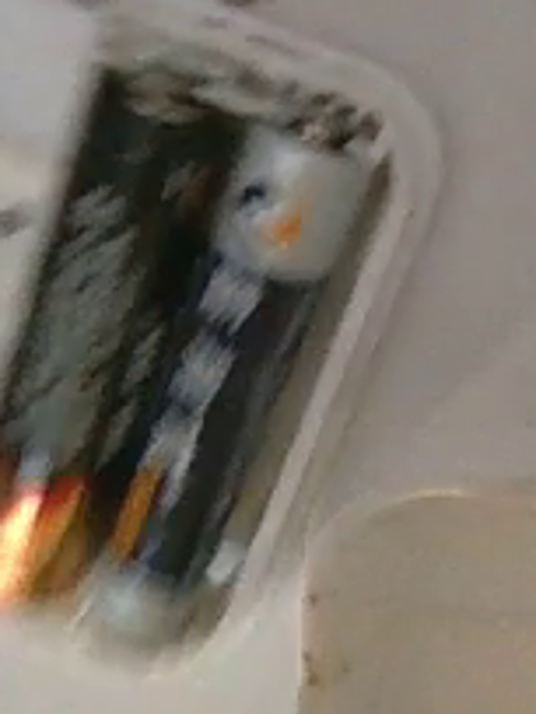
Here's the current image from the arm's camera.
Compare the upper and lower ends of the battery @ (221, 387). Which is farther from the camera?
lower

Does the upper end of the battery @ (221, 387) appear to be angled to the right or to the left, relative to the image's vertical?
right

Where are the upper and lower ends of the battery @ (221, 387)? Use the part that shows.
(313, 137) and (128, 641)

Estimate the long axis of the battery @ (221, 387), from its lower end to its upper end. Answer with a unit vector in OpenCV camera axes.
[0.34, -0.89, -0.30]

